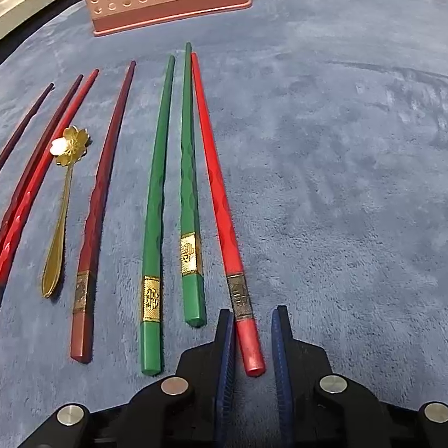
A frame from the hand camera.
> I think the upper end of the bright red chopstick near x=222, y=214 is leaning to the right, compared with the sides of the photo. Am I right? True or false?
False
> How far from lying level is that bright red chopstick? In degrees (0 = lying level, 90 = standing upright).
0 degrees
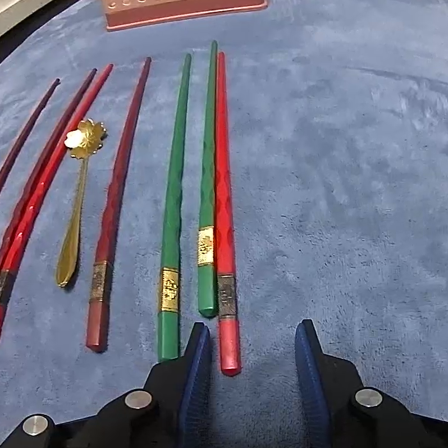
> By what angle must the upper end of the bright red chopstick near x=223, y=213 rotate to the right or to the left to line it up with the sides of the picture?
Turn it to the right by 2 degrees
